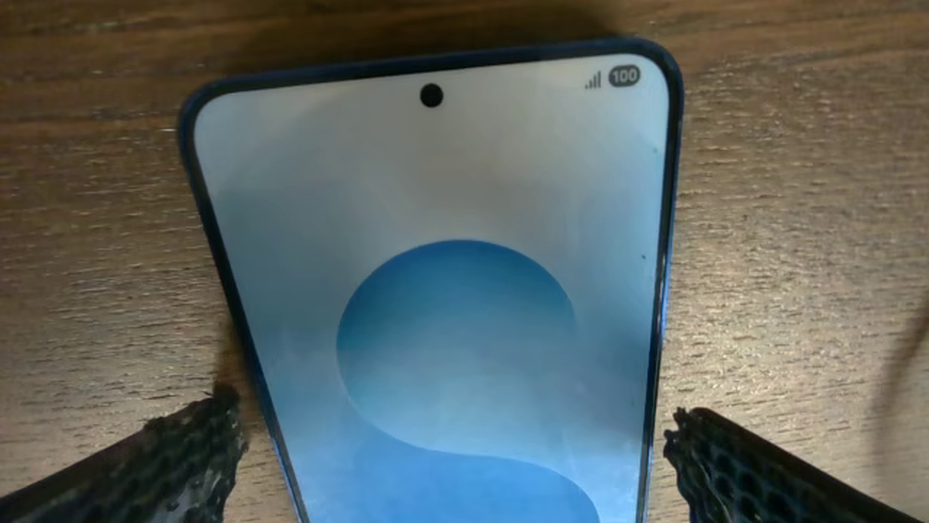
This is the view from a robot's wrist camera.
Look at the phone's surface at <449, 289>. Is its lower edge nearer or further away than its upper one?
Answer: Further away
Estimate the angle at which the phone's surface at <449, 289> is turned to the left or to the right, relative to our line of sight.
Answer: 2 deg right
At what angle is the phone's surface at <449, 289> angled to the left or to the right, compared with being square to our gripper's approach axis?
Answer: 4 deg right
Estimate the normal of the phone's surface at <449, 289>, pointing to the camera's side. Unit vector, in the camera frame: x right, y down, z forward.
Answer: x=0.06, y=0.38, z=-0.92
